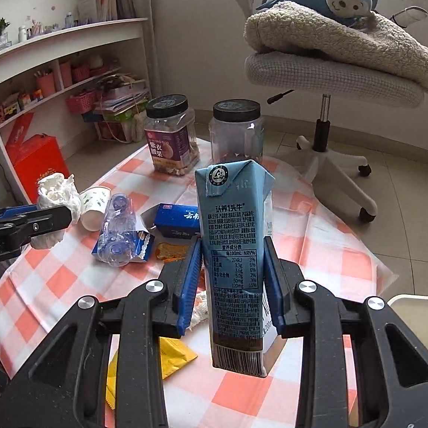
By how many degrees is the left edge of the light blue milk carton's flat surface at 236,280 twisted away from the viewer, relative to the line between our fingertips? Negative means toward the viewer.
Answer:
17
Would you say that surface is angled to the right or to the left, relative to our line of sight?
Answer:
Left.
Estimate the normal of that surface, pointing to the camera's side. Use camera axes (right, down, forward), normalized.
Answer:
[-0.37, -0.07, -0.93]
